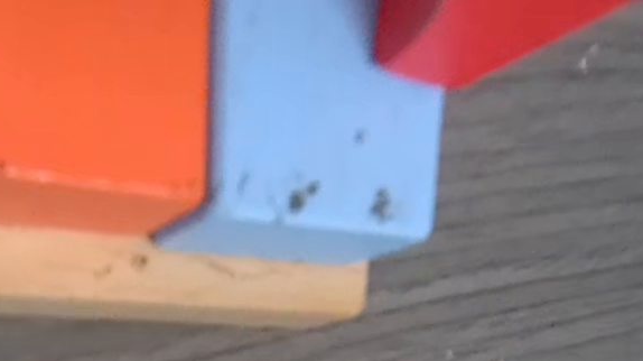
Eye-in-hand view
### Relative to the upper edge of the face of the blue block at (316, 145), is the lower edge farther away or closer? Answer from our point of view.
closer

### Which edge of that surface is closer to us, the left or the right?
the left edge

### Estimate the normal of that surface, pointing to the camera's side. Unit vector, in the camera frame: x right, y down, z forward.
[0.62, -0.20, -0.75]

